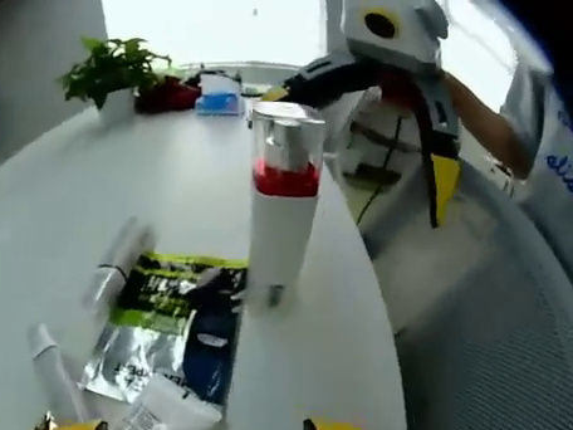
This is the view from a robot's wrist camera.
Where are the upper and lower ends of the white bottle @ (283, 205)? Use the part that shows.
(289, 103) and (268, 309)
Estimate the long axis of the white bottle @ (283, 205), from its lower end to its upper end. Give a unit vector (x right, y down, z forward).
x=0.12, y=-0.85, z=-0.51
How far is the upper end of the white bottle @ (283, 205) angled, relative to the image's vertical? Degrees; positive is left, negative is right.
-6
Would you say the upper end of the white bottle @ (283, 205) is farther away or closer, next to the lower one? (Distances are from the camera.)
Closer
